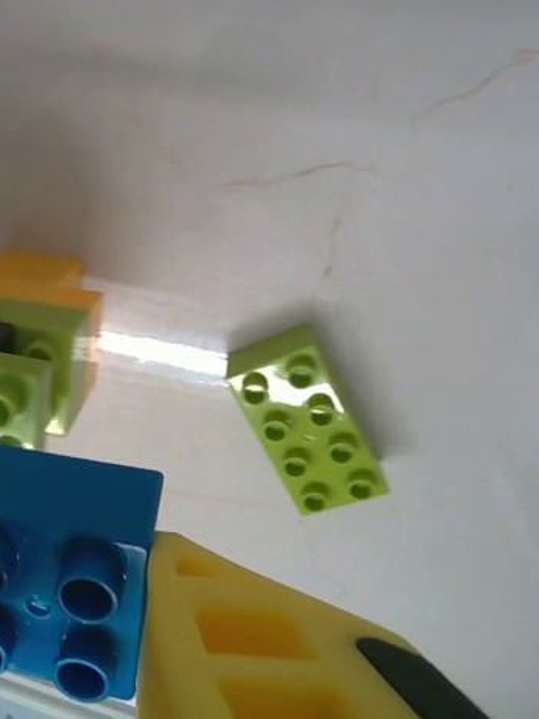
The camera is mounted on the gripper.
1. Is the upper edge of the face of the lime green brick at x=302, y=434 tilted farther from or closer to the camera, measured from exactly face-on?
closer
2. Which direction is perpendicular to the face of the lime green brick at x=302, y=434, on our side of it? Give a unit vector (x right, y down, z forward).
x=0.04, y=0.43, z=-0.90
